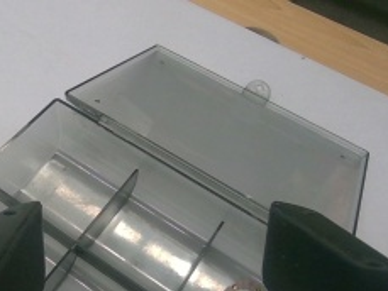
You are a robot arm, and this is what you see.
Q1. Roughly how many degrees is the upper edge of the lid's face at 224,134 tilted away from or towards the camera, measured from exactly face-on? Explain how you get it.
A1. Normal (right, down, forward): [0.21, -0.61, -0.76]
Result: away by 41 degrees

